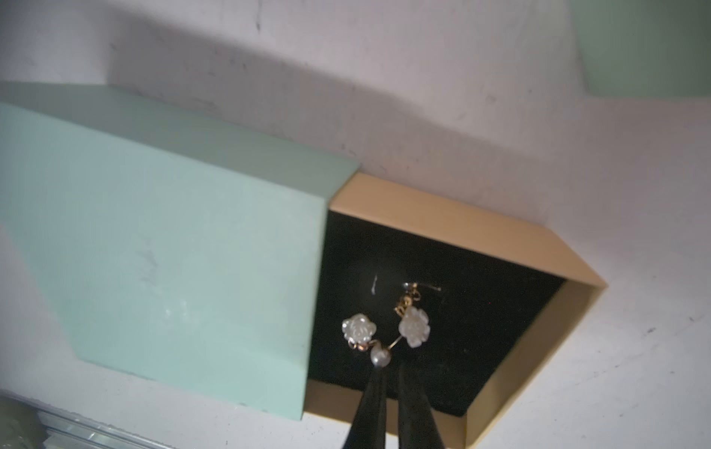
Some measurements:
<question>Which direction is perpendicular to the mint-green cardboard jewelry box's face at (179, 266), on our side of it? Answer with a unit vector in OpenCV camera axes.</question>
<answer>x=-0.16, y=0.43, z=-0.89</answer>
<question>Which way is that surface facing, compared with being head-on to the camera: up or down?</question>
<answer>down</answer>
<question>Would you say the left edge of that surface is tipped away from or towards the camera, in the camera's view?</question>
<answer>away</answer>
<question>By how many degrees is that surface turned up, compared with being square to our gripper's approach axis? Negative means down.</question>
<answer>0</answer>
